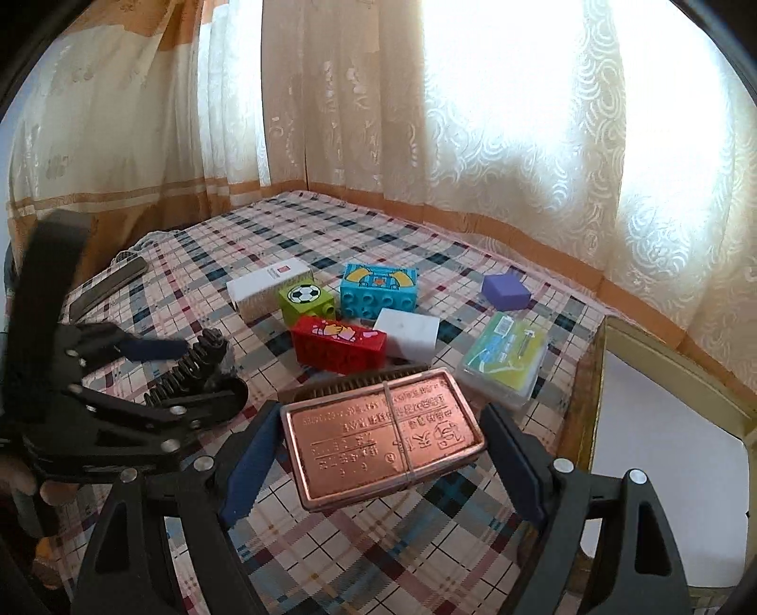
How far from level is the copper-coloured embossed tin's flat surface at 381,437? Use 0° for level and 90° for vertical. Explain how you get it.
Normal (right, down, forward): x=0.08, y=-0.71, z=-0.70
Up: x=0.02, y=-0.80, z=-0.60
Result: 8°
